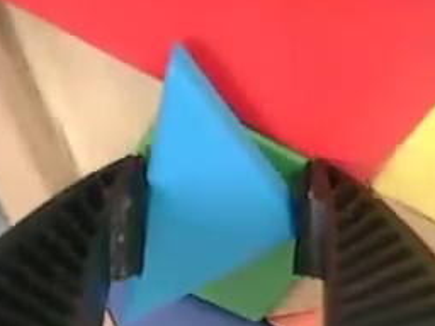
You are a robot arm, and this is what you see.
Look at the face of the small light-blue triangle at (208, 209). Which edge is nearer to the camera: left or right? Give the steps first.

Normal (right, down, forward): [-0.17, 0.47, -0.86]
Result: The right edge.

